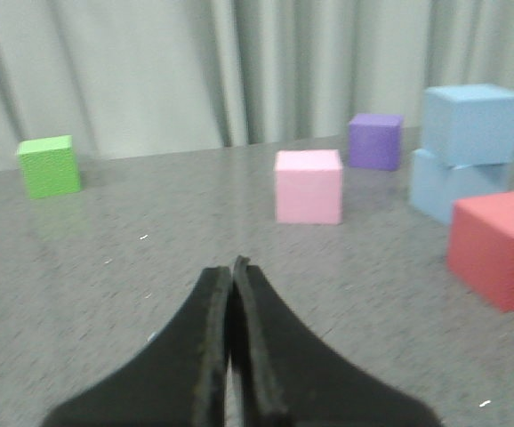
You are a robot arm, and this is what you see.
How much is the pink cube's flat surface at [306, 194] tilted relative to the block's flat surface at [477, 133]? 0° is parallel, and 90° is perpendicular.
12 degrees
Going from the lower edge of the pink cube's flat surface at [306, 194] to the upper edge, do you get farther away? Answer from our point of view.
no
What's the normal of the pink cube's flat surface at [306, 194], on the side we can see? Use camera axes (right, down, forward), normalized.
[-0.12, 0.45, -0.89]
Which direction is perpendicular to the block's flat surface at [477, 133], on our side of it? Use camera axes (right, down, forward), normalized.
[0.09, 0.43, -0.90]
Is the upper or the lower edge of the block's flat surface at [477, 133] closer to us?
upper
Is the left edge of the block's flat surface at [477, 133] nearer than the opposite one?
yes
